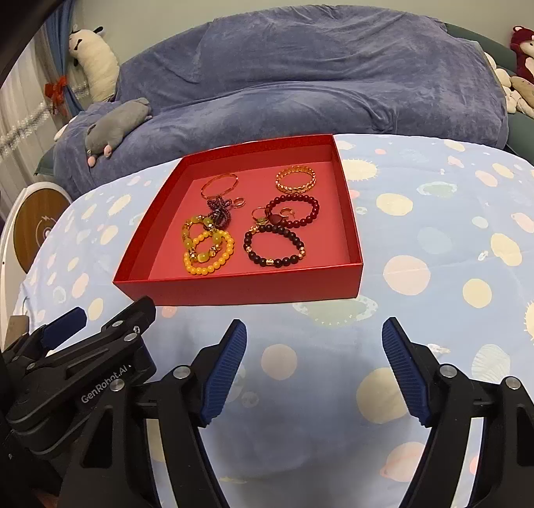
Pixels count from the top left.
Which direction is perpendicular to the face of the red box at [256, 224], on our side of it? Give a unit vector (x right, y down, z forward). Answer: [-0.22, -0.62, -0.75]
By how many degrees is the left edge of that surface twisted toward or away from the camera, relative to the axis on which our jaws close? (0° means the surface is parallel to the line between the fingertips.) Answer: 4° away
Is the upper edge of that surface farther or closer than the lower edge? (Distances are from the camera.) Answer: farther
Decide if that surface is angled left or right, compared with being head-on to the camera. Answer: left
